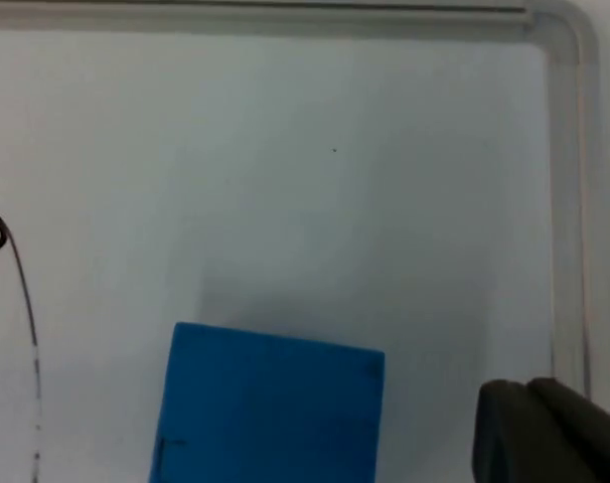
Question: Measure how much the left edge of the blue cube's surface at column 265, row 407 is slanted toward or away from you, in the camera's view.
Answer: 3° away

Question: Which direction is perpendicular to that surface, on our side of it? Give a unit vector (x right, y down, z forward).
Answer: [0.00, -0.23, -0.97]

